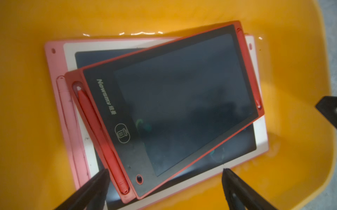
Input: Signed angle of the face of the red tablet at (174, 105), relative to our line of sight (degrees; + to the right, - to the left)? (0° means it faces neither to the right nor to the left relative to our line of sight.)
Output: 22
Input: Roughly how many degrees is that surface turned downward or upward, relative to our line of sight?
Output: 0°
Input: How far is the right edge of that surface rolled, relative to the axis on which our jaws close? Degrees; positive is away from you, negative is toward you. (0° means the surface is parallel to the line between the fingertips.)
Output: 18
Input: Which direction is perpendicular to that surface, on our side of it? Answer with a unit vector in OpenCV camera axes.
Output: x=0.32, y=-0.01, z=-0.95
